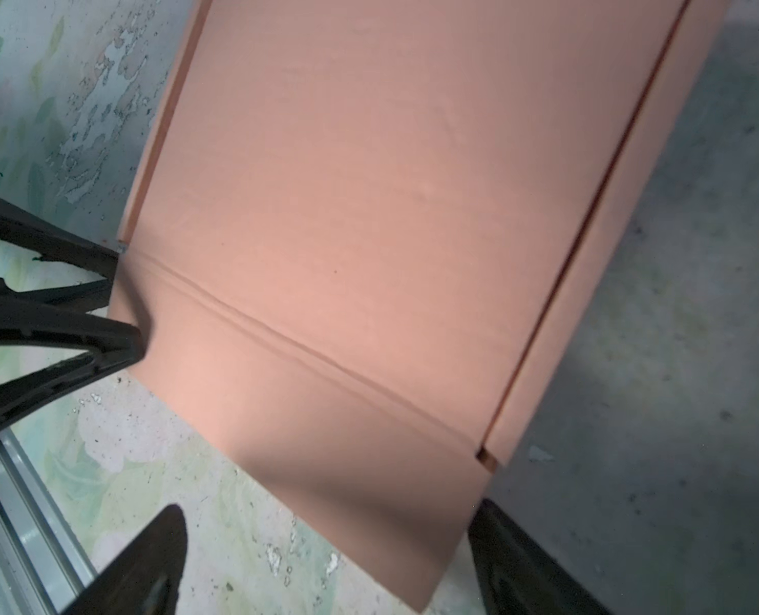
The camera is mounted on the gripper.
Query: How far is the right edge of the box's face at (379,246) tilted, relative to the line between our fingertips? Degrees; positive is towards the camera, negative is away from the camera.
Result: 26
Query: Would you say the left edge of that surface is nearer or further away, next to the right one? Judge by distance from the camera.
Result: Further away
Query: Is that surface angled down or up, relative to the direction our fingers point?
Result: Up
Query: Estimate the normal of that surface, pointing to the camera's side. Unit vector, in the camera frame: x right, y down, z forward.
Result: (-0.28, -0.10, -0.96)
